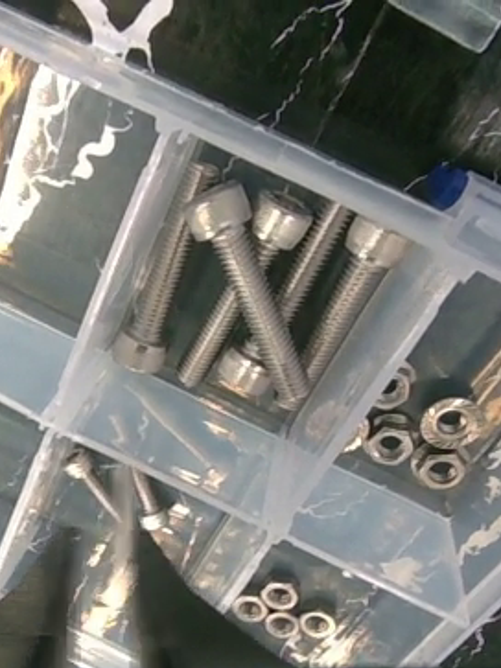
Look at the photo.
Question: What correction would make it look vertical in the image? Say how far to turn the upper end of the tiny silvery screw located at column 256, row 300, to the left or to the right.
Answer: turn it 23 degrees to the right

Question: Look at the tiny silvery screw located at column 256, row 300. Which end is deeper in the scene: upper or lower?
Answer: the lower end

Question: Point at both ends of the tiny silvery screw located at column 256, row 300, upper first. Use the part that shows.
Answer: column 210, row 191 and column 301, row 406

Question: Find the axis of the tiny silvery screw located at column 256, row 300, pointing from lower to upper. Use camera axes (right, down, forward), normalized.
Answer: x=-0.38, y=-0.86, z=-0.33

